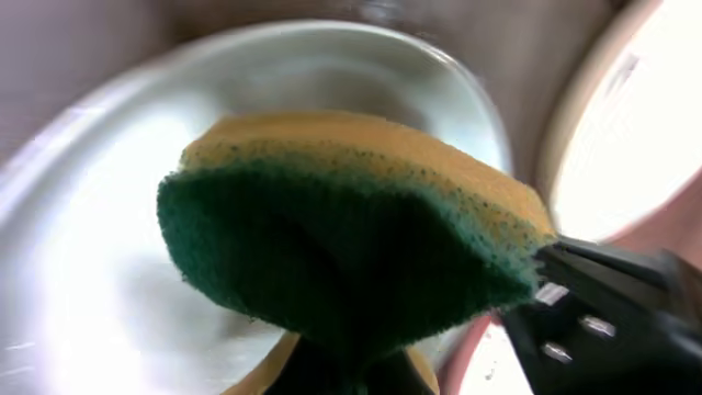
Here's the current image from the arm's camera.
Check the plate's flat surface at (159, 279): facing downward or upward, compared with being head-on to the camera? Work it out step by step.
Normal (right, down, forward): x=0.46, y=0.39, z=-0.80
Result: downward
